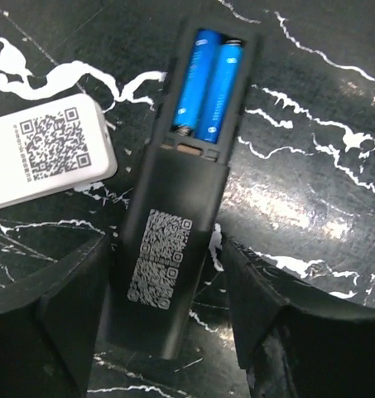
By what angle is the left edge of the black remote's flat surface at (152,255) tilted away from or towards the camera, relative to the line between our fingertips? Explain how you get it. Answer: Normal (right, down, forward): (-0.01, 0.02, -1.00)
Line between the fingertips: (1.00, 0.01, 0.06)
Result: Away by 4 degrees
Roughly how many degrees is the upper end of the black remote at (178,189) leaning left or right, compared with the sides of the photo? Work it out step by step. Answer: Ends: upper (229,20); lower (129,351)
Result: Right by 17 degrees
